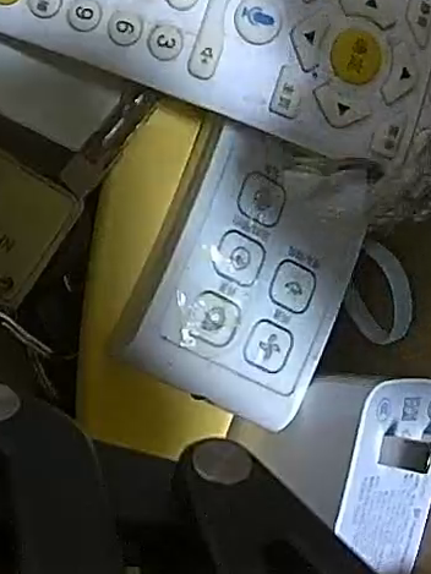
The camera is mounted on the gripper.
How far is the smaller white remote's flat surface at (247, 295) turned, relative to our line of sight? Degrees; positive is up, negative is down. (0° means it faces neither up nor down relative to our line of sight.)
-3

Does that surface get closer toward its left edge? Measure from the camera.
yes

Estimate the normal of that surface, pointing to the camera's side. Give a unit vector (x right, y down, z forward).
[0.43, 0.03, -0.90]

